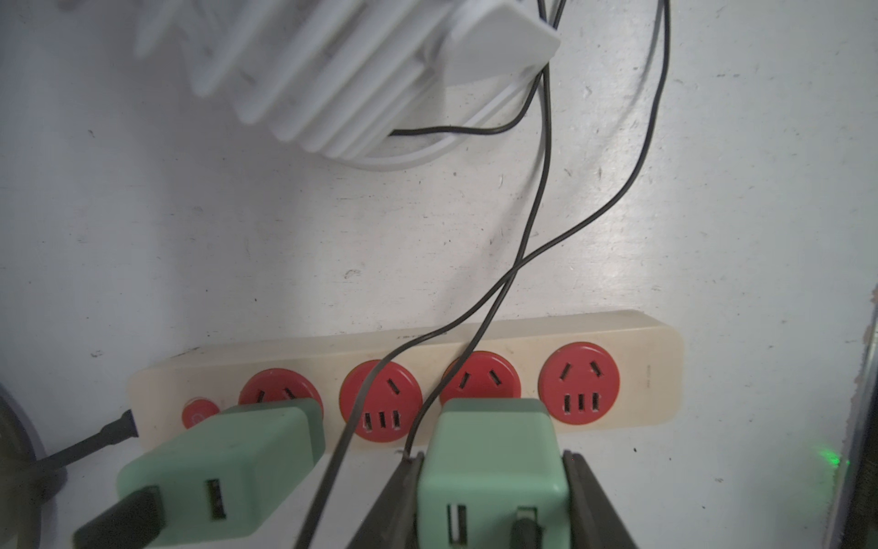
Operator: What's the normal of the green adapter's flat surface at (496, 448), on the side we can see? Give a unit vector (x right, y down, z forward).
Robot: x=-0.03, y=-1.00, z=-0.06
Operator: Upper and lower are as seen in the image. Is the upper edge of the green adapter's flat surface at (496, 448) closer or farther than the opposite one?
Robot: Farther.
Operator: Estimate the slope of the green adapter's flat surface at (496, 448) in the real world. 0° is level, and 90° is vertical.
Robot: 85°.
